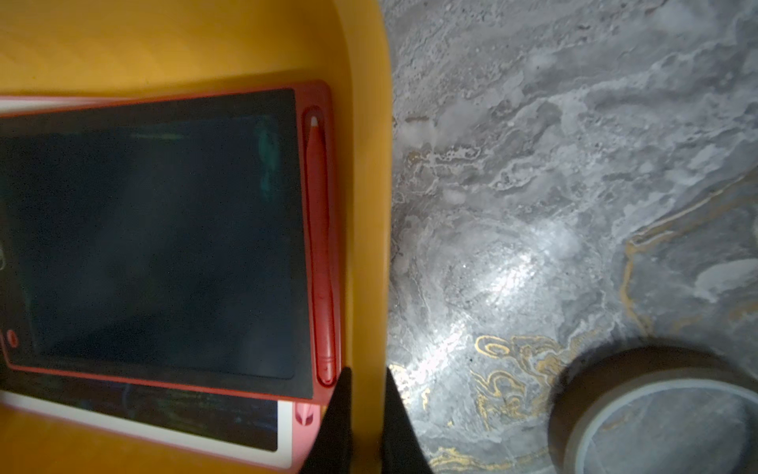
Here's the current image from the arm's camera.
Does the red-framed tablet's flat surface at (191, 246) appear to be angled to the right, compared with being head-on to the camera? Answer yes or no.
no
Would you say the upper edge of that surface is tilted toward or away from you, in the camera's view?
toward
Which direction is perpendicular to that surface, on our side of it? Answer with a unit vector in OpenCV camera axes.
[-0.12, 0.17, -0.98]
